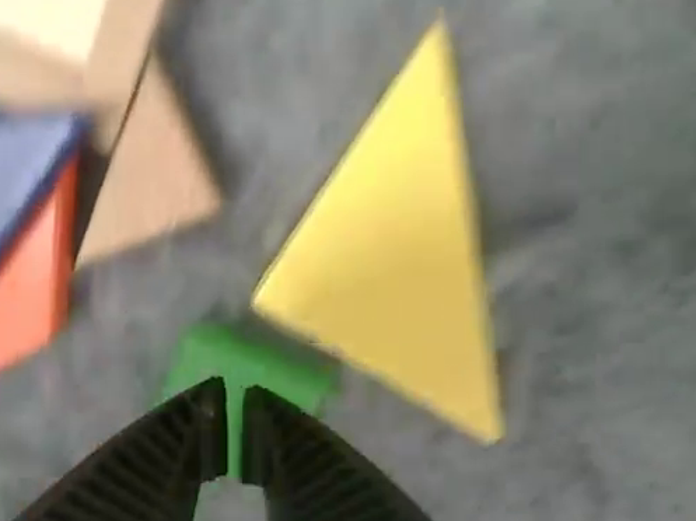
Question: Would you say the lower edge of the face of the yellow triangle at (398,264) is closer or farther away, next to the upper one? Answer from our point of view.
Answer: farther away

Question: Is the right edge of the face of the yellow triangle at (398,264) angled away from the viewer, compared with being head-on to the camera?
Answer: yes

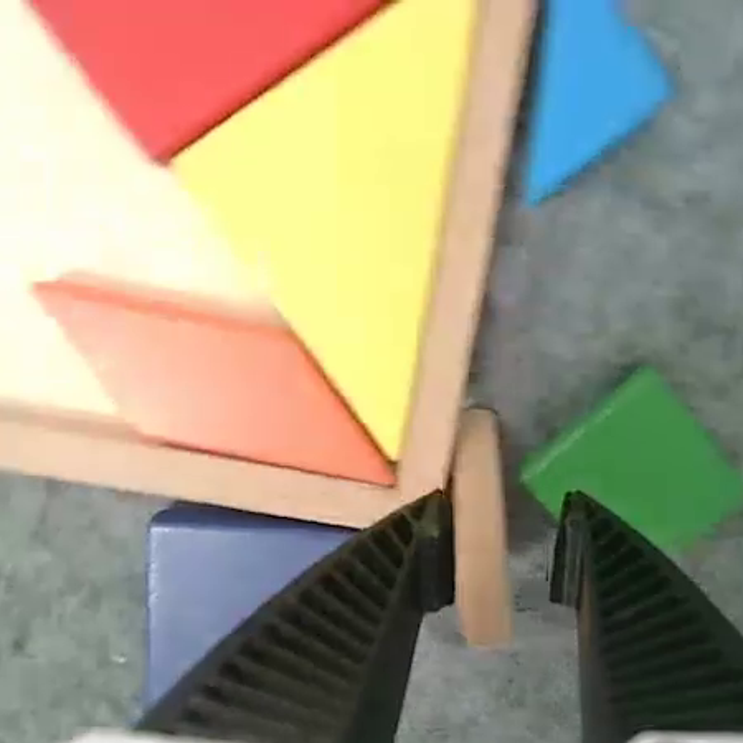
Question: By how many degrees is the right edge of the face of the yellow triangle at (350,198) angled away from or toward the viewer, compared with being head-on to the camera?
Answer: 7° toward

